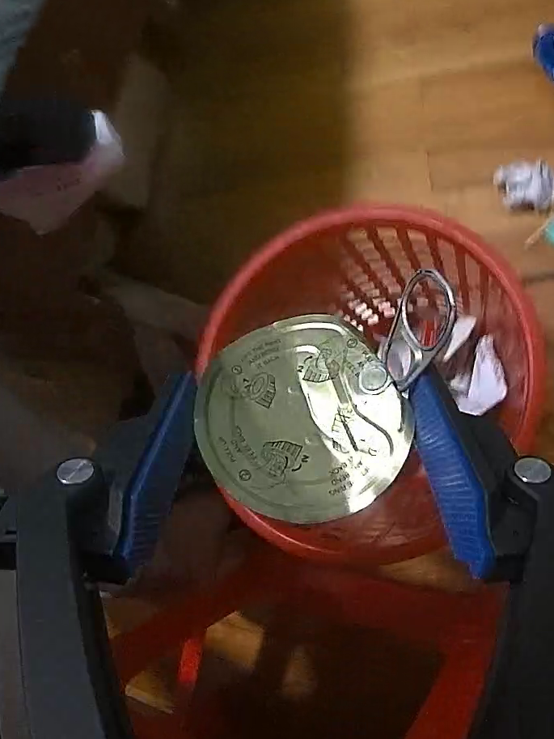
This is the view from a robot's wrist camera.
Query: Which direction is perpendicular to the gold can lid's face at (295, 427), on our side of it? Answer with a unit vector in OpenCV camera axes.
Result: [-0.16, -0.31, -0.94]
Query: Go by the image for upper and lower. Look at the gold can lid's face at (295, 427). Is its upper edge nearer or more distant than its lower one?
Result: more distant
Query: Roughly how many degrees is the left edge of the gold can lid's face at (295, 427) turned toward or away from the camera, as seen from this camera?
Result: 7 degrees away from the camera
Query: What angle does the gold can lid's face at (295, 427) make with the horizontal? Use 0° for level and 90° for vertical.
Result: 22 degrees
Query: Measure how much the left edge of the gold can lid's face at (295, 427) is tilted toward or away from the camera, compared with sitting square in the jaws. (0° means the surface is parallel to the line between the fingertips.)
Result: 7 degrees away from the camera
